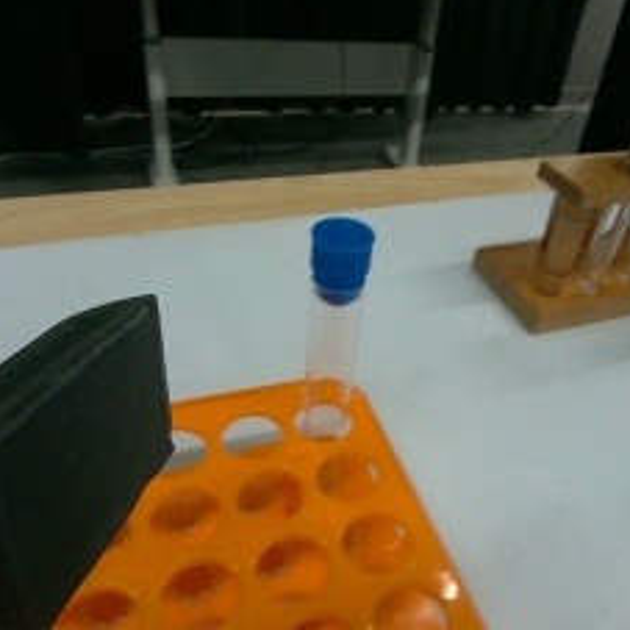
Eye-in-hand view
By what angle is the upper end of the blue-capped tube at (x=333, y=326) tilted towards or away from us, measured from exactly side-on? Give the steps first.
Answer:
Ends: upper (x=345, y=217); lower (x=322, y=438)
Axis, lower to upper (right, down, forward): x=0.06, y=-0.78, z=-0.62
Result: Towards us by 41°.
